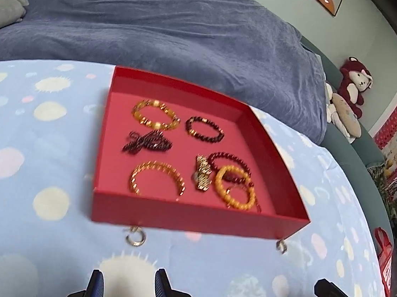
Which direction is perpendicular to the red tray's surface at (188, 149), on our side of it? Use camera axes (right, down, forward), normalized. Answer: (0.42, -0.71, -0.56)
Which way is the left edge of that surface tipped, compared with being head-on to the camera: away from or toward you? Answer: Toward
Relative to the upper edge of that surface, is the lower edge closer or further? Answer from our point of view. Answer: Closer
